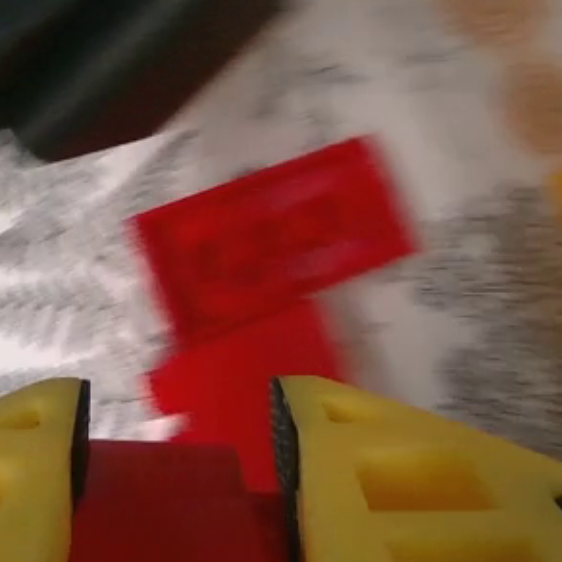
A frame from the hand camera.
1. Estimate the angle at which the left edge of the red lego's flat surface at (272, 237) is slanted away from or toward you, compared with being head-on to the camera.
12° toward
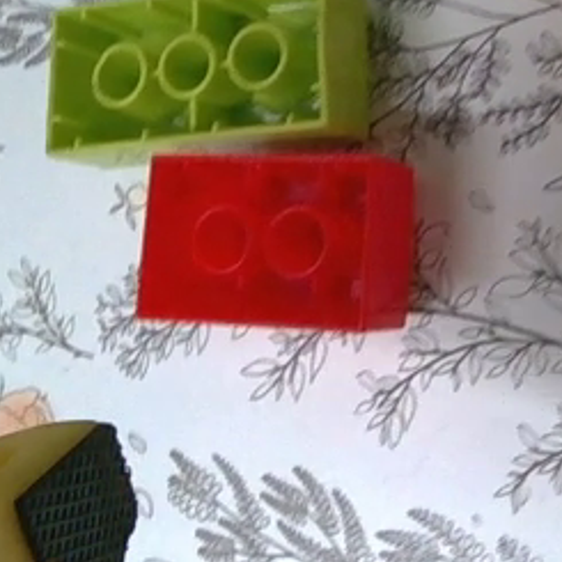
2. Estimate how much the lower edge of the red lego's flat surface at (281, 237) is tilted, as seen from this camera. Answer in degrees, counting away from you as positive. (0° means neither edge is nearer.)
-6
